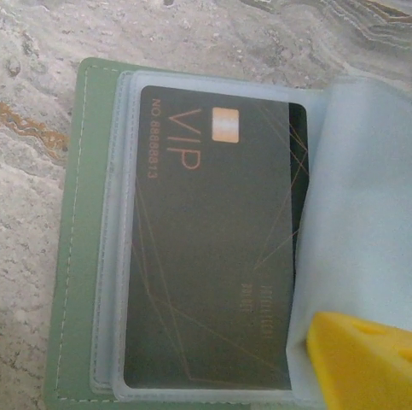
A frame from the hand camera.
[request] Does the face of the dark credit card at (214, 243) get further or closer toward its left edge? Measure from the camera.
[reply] closer
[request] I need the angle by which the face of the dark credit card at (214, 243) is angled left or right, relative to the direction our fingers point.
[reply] 5 deg right
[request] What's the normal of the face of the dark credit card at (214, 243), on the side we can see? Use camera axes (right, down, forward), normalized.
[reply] (0.24, -0.20, -0.95)
